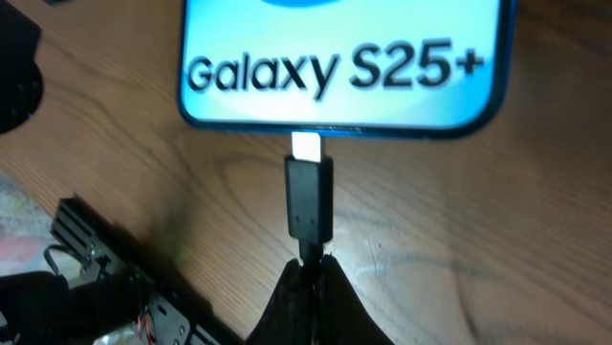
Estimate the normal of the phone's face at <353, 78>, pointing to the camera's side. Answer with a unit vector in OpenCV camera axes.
x=-0.33, y=0.06, z=-0.94
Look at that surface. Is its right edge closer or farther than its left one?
Closer
